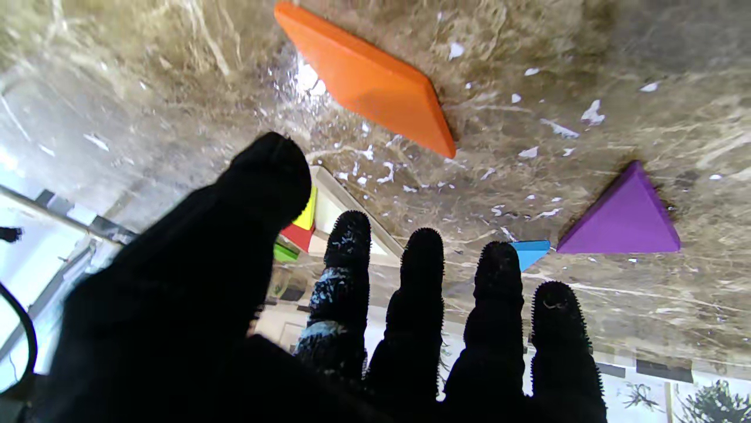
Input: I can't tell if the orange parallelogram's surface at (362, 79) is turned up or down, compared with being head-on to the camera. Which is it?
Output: Down
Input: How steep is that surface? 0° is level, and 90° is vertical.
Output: 5°
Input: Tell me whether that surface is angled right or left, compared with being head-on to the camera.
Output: Left
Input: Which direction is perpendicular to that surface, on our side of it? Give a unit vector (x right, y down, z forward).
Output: (-0.39, 0.84, -0.38)
